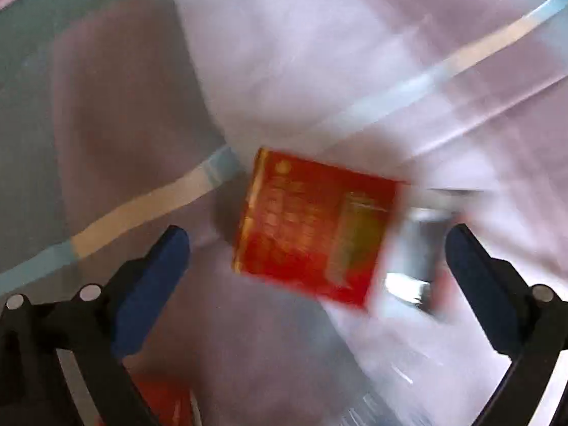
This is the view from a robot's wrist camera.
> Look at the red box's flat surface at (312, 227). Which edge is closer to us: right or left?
right
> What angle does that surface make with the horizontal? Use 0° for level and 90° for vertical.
15°
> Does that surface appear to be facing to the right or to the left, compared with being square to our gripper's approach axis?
left
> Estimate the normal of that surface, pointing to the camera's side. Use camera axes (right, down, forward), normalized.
x=-0.23, y=-0.01, z=-0.97
